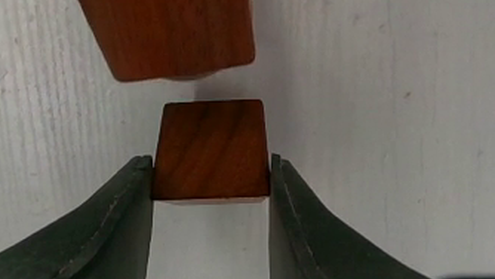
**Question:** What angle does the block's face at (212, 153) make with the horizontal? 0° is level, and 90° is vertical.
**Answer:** 64 deg.

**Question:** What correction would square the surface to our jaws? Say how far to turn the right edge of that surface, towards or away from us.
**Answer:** 0 deg.

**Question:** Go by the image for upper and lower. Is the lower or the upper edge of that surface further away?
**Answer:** The upper edge.

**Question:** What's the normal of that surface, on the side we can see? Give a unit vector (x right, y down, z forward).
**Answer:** x=0.01, y=-0.76, z=-0.65

